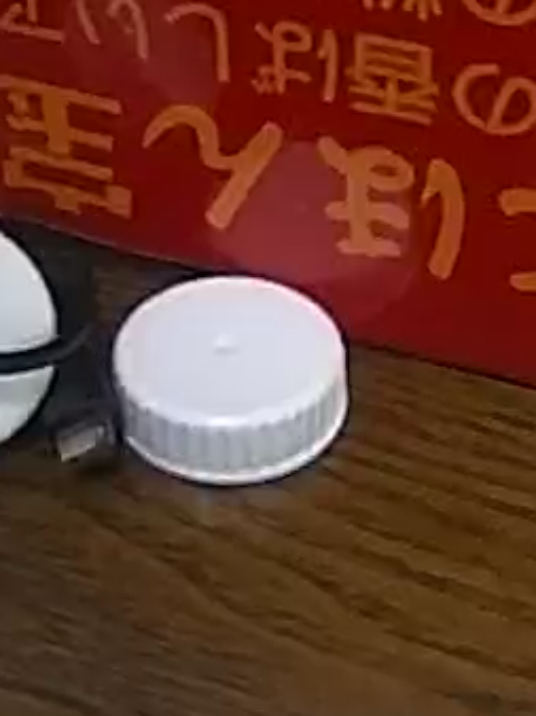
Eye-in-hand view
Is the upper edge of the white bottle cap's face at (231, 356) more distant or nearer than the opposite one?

more distant

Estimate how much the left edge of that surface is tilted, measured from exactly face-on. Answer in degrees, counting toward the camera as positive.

-2

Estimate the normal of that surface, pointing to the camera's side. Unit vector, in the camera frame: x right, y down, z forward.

[-0.01, -0.72, -0.69]

